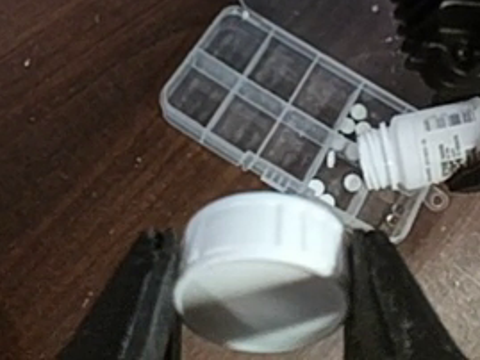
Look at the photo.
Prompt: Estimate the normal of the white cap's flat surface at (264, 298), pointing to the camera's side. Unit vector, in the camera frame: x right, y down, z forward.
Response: x=-0.07, y=0.67, z=-0.74

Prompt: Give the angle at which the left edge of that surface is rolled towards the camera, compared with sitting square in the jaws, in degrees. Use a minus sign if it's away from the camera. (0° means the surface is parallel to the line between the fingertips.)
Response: -2

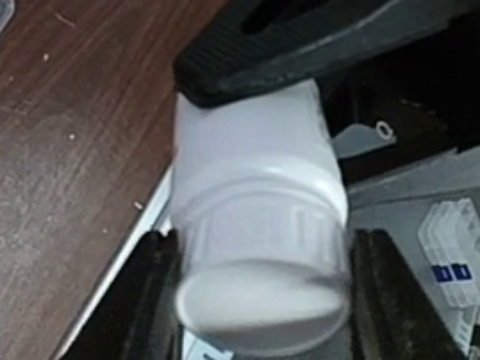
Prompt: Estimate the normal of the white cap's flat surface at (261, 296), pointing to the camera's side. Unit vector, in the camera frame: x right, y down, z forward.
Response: x=-0.08, y=0.58, z=-0.81

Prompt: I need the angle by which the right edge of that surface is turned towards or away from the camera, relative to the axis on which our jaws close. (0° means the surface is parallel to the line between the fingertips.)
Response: 3 deg towards the camera

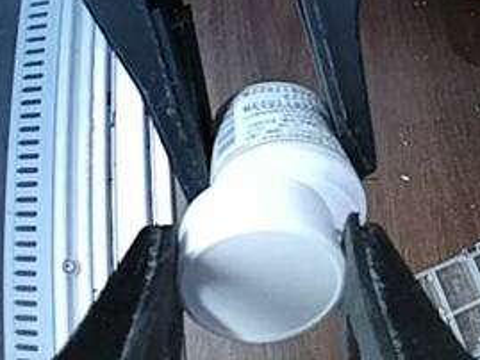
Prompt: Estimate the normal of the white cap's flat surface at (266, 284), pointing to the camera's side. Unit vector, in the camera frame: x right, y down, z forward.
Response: x=0.00, y=0.49, z=-0.87

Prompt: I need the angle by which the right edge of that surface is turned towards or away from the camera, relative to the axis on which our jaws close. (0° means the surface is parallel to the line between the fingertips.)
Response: 2 deg away from the camera

